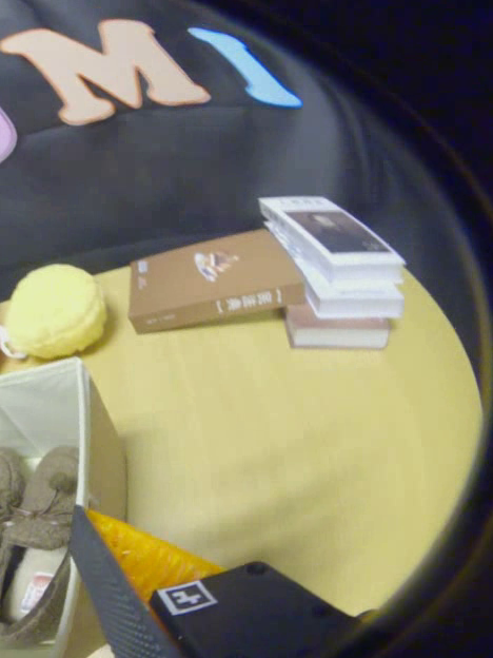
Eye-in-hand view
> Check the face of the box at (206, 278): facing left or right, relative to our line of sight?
left
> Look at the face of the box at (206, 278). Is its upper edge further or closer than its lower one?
further
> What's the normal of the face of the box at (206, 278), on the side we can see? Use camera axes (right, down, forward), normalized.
(-0.12, -0.70, -0.70)
